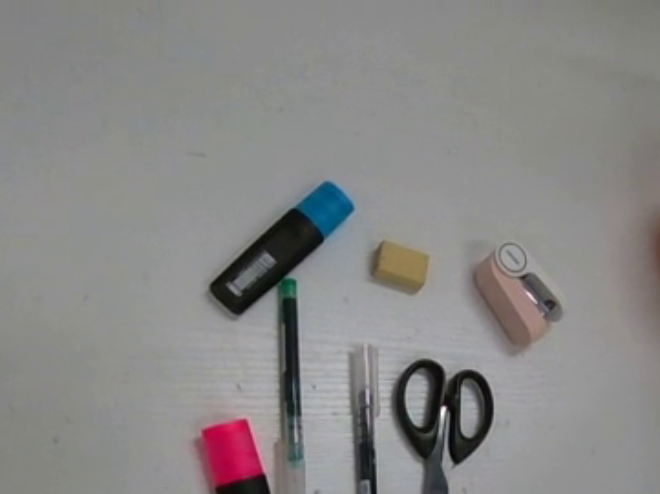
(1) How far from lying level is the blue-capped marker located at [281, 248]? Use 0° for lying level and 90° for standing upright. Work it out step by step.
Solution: Ends: right [344, 192]; left [220, 303]
Axis, left to right (right, down, forward): (0.65, -0.59, 0.49)
Up: (0.28, -0.47, -0.84)
Result: 3 deg.
